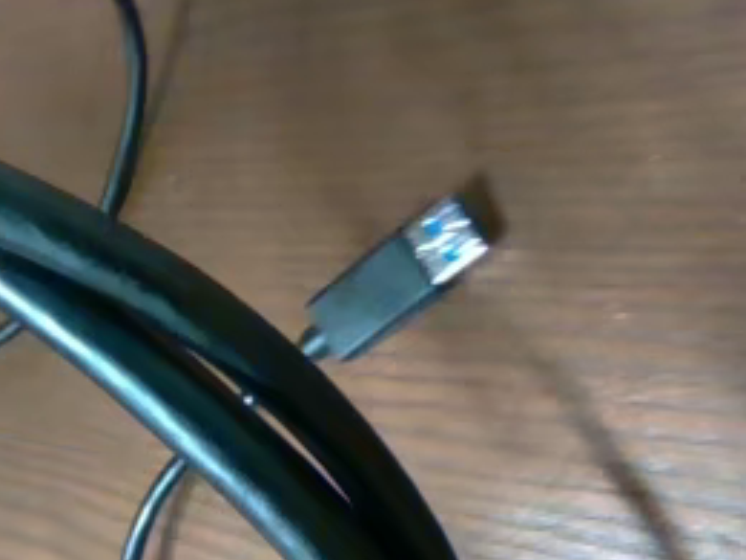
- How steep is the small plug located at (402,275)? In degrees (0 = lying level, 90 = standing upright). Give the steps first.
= Ends: left (303,352); right (501,198)
Axis, right to left (right, down, forward): (-0.73, 0.57, 0.38)
Up: (-0.58, -0.14, -0.80)
Result: 2 degrees
